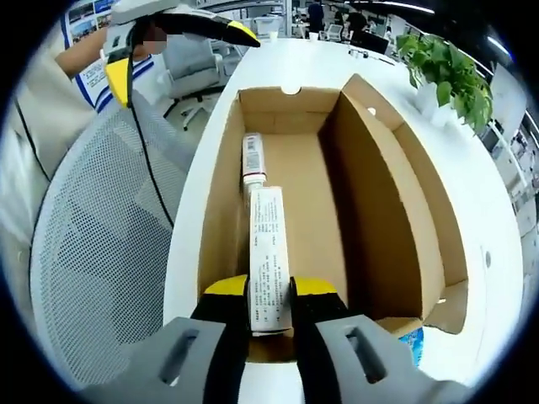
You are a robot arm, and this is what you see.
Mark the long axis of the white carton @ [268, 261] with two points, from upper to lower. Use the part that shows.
[266, 187] and [270, 335]

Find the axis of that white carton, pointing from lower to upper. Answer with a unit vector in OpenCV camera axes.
[-0.02, -0.78, 0.63]

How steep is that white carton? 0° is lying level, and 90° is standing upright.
9°

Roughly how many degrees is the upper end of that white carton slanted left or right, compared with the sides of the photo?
1° left

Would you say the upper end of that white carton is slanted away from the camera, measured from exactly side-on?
yep

